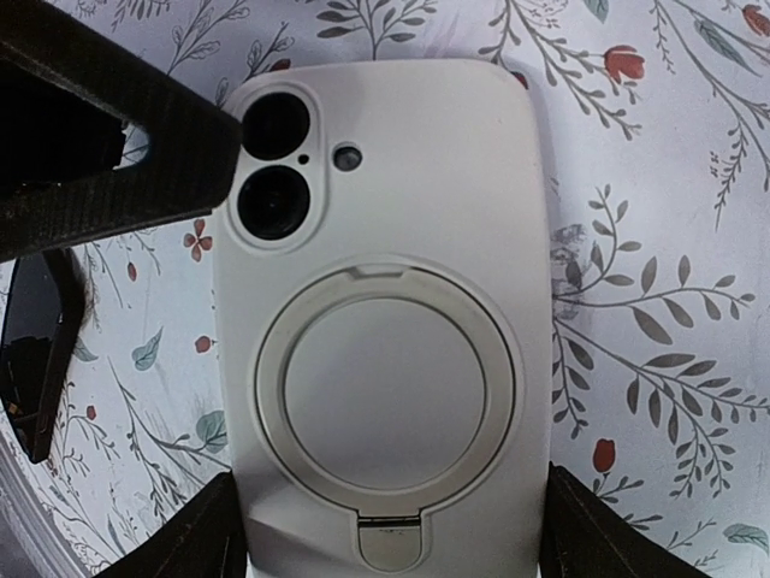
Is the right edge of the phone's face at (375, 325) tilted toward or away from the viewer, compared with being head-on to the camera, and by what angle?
Toward by 4 degrees.
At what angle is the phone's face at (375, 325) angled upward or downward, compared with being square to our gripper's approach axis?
Up by 26 degrees.
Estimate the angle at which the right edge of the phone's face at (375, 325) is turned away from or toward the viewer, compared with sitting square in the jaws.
Toward by 2 degrees.
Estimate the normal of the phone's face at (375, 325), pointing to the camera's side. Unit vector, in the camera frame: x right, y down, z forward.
(-0.04, 0.00, -1.00)
